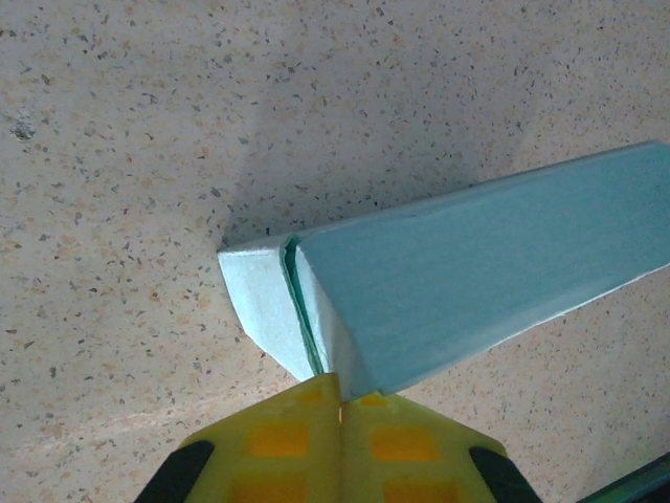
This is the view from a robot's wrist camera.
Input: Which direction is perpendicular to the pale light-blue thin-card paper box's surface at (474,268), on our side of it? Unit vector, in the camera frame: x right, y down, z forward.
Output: [0.19, -0.51, -0.84]
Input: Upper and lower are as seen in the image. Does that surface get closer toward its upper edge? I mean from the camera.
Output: no
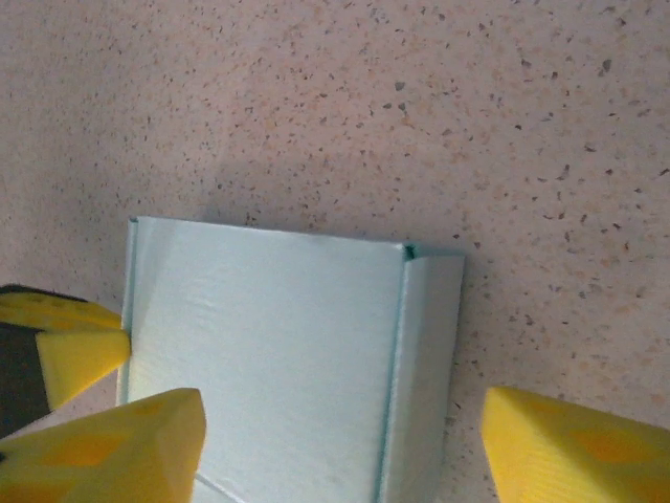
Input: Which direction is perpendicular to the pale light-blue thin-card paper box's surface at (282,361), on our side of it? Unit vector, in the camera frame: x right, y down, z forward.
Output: [-0.52, -0.04, -0.85]
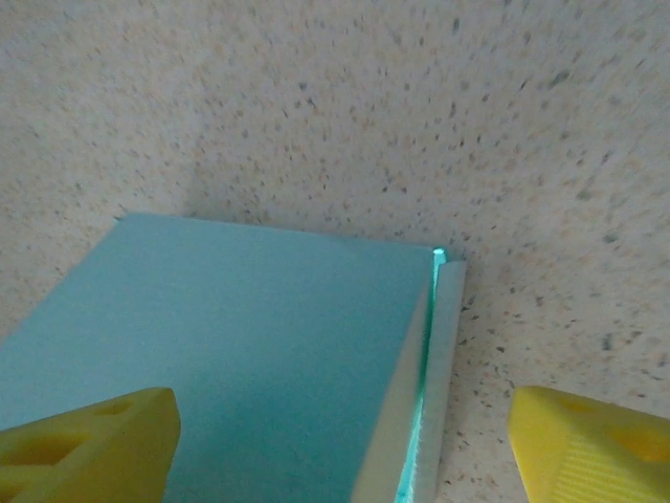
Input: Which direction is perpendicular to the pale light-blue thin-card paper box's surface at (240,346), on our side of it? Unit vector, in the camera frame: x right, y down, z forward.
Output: [-0.15, -0.69, -0.71]
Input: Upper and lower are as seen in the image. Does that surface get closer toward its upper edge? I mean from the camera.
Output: no
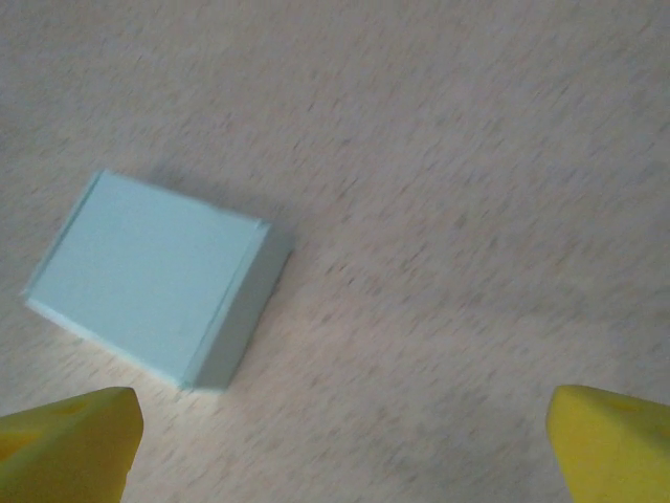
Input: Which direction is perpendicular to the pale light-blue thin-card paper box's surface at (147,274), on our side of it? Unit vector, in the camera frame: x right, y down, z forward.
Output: [-0.27, -0.34, -0.90]
